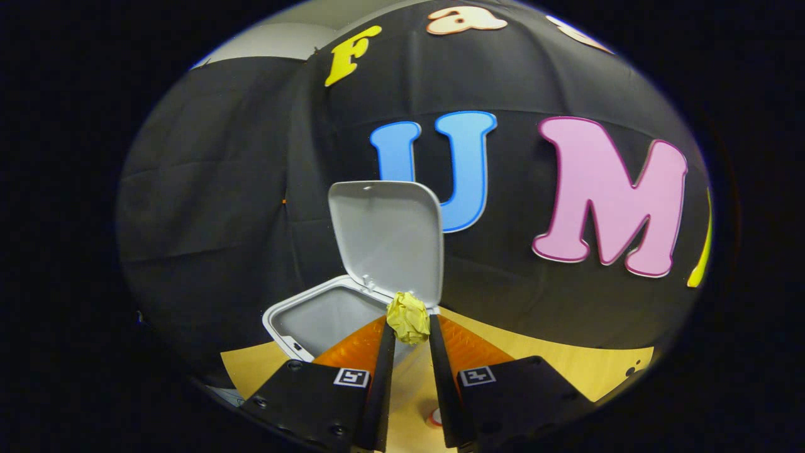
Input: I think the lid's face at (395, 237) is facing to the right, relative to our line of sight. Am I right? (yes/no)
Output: no
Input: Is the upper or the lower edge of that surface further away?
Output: lower
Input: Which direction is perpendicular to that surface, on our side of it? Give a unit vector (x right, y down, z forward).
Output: [-0.58, 0.30, -0.75]
